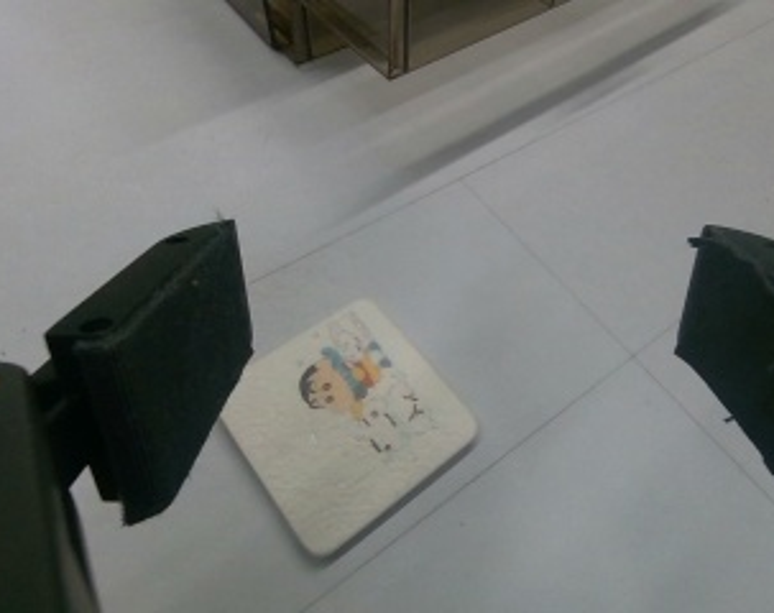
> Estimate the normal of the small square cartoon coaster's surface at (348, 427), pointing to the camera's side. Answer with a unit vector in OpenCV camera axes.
[0.02, -0.52, -0.85]
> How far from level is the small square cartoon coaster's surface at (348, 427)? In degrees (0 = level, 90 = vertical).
1°
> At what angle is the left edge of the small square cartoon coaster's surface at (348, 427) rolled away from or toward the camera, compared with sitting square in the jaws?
5° toward
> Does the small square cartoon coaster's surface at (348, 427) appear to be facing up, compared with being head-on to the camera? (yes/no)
yes
